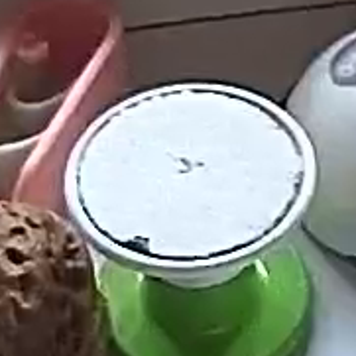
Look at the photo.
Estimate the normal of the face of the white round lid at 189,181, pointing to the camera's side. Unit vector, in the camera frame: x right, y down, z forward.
x=-0.07, y=-0.65, z=-0.75

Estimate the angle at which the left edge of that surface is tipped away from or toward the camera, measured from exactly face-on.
5 degrees away from the camera

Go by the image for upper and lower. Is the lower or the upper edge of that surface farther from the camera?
the upper edge

